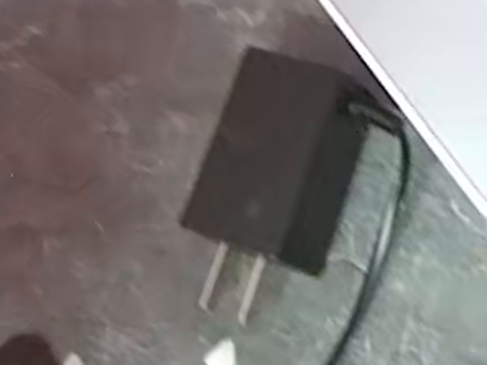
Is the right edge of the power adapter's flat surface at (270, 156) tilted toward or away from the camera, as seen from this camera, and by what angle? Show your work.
Normal (right, down, forward): x=-0.48, y=-0.25, z=-0.84
Result: toward by 28 deg
